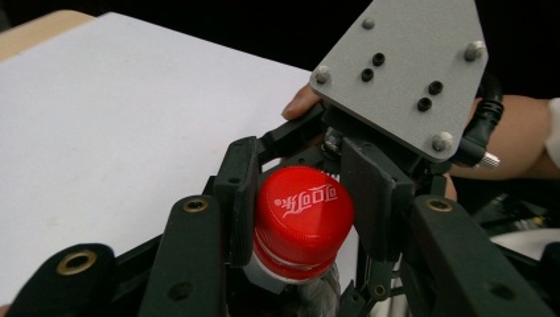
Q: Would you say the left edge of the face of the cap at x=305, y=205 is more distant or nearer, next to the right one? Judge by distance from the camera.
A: Nearer.
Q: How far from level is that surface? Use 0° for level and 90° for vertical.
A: 5°.
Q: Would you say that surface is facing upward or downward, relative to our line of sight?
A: Up.
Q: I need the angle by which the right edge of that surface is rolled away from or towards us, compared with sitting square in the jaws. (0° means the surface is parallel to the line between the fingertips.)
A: 8° away.
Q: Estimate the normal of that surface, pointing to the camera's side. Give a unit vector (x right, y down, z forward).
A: [0.14, -0.65, -0.74]
